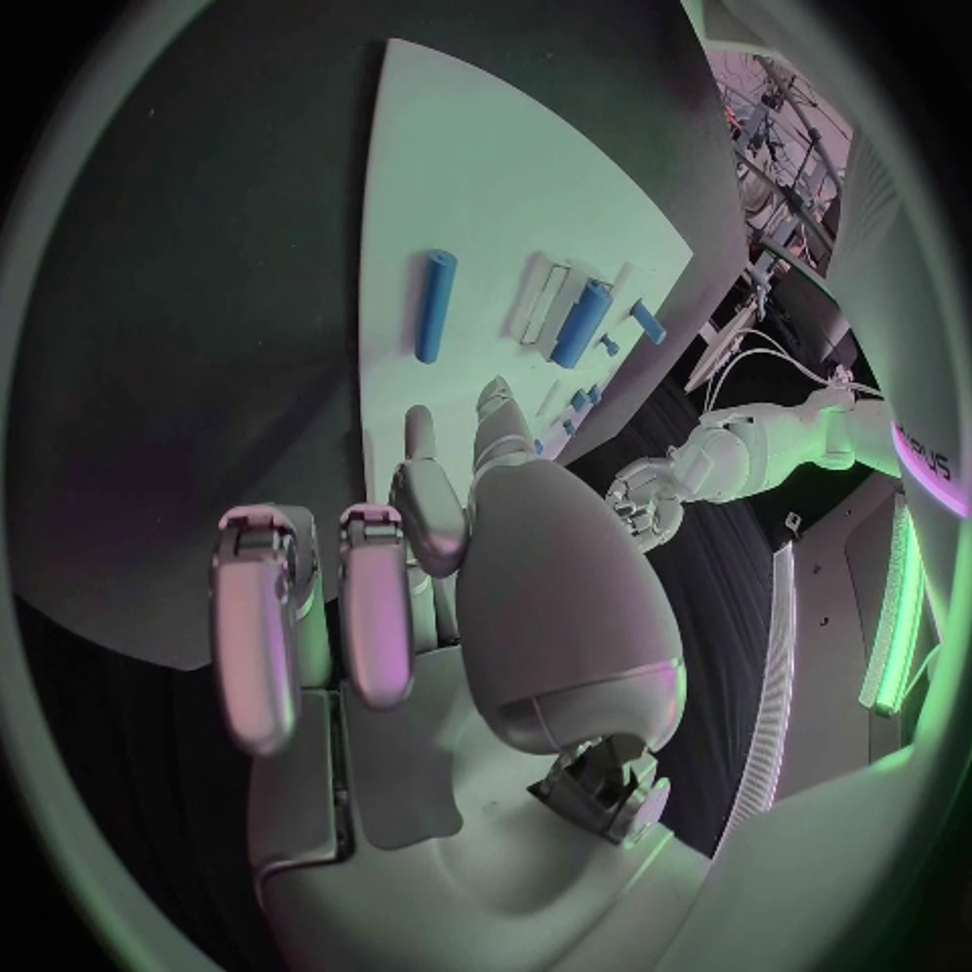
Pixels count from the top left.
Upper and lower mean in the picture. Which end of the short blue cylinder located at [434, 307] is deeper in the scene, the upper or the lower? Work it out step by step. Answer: Ends: lower [425, 363]; upper [444, 251]
Axis, upper to lower (right, down, forward): [-0.30, 0.53, 0.79]
Result: the lower end
